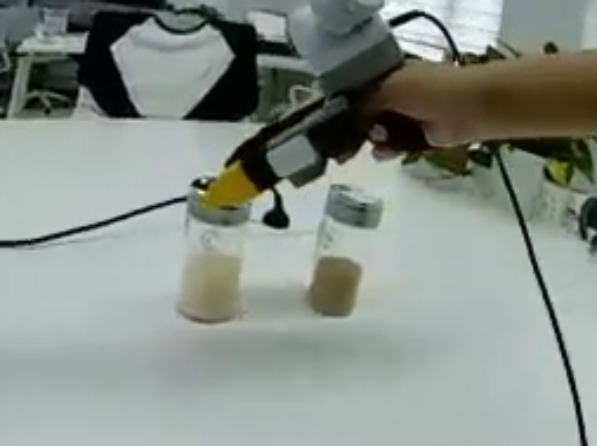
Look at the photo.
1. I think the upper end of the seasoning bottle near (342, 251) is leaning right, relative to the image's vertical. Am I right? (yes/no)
yes
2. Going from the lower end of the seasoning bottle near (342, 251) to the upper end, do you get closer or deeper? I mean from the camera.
closer
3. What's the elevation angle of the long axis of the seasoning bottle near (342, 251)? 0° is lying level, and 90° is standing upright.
87 deg
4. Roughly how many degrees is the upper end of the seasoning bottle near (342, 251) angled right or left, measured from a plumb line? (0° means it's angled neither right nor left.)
left by 3 deg
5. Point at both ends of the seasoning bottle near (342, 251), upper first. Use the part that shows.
(356, 187) and (327, 315)
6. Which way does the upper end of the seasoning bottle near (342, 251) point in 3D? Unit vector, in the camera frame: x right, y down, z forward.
[0.16, -0.91, -0.38]
